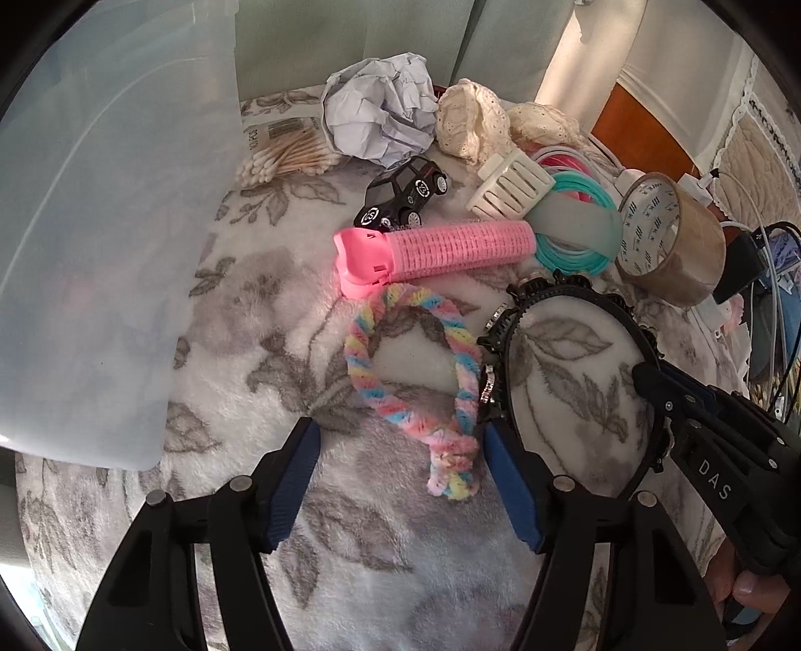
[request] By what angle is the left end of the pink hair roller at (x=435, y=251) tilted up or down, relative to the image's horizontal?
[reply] 9 degrees down
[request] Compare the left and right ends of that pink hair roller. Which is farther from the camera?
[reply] The right end
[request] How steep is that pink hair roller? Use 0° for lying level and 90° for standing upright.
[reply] 1 degree
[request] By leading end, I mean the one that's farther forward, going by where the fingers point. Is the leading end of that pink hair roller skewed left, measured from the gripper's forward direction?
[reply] No
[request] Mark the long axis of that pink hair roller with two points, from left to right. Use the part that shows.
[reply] (x=335, y=270) and (x=535, y=238)
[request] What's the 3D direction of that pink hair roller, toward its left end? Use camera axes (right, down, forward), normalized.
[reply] x=-0.95, y=0.23, z=-0.23
